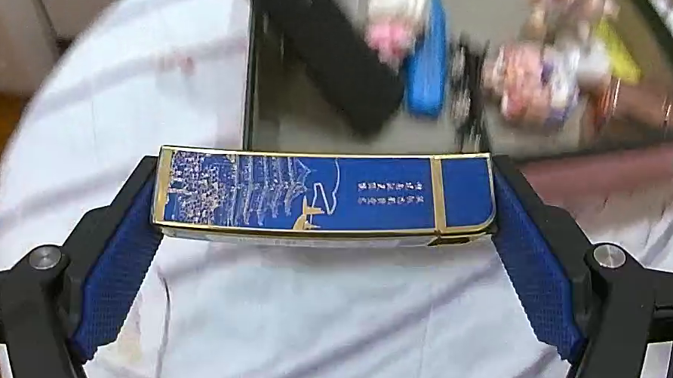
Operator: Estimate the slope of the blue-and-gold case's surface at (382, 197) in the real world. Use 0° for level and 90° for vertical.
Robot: 11 degrees.
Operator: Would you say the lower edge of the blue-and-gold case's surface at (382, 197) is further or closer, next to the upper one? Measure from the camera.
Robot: Closer.
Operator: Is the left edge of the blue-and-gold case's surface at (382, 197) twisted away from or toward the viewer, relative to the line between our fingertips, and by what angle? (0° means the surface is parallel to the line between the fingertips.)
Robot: 1 degree toward.
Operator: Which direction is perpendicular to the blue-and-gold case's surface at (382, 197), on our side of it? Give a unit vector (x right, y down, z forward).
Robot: (0.05, -0.24, -0.97)
